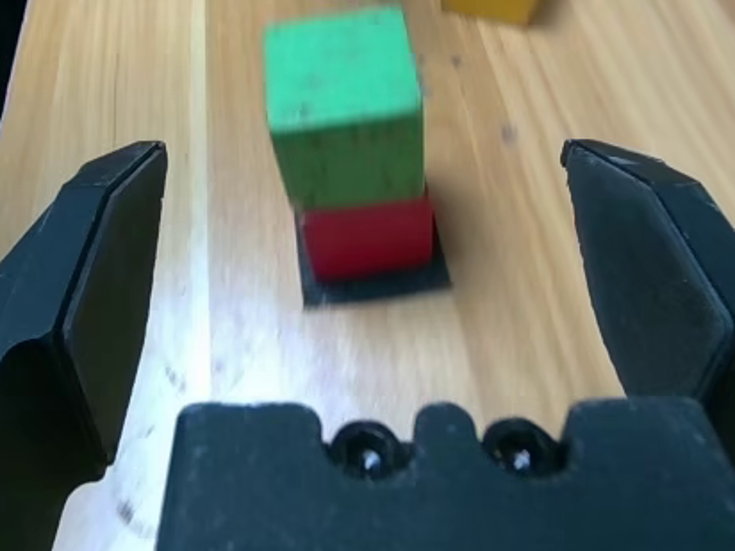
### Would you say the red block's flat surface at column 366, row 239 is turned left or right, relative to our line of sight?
right

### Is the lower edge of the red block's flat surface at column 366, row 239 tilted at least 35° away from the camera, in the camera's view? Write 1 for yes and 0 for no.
1

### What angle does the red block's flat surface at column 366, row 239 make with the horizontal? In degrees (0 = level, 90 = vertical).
87°

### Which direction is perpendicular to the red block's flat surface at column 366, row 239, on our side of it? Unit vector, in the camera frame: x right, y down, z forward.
x=0.17, y=0.84, z=-0.51

